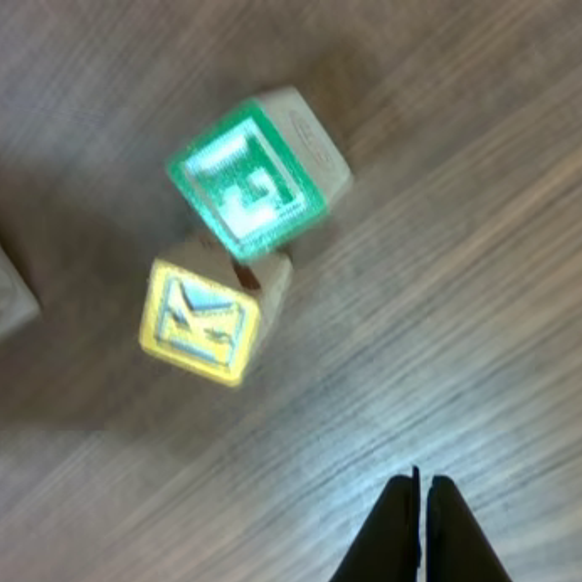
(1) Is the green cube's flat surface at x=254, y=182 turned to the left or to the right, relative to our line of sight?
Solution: left
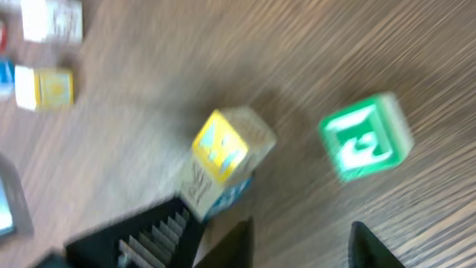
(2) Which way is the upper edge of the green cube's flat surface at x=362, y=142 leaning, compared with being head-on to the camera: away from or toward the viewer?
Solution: toward
